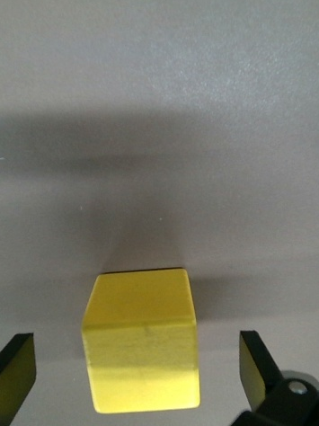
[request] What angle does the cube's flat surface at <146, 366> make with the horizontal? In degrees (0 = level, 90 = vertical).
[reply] 2 deg
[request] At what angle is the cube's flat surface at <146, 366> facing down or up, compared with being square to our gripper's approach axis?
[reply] Down by 11 deg
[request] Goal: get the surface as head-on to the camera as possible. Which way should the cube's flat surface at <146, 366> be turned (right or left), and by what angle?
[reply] Turn it right by 4 deg
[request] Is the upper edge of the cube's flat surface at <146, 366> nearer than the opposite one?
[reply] Yep
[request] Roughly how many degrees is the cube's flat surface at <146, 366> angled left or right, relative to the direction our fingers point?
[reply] Left by 1 deg
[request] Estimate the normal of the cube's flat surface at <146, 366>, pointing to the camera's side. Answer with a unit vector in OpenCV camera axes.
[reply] [-0.02, 0.31, -0.95]
